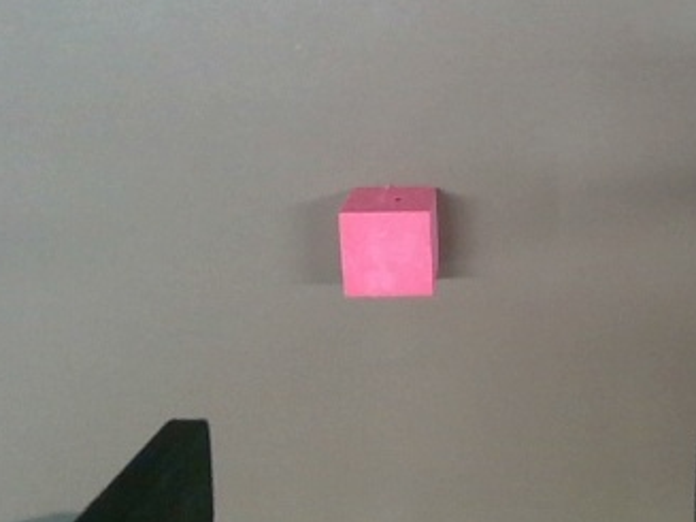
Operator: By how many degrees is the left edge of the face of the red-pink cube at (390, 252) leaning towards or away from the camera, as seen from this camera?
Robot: 8 deg away from the camera
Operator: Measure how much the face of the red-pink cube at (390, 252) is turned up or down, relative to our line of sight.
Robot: 20 deg down
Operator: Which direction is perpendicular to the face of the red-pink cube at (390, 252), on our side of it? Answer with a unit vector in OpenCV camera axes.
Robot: x=-0.18, y=0.34, z=-0.92
